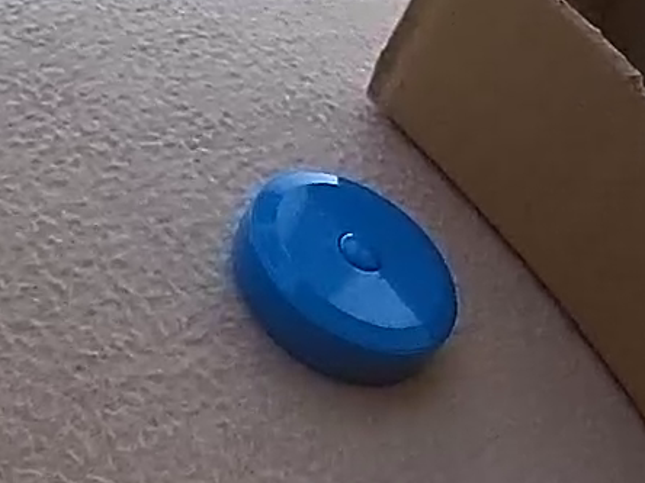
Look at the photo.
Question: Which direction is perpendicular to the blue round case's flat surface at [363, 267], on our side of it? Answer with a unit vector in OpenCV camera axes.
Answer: x=0.43, y=-0.63, z=-0.65

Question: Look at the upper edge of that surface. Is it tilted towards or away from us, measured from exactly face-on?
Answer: Away from us

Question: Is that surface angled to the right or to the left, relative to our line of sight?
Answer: To the right

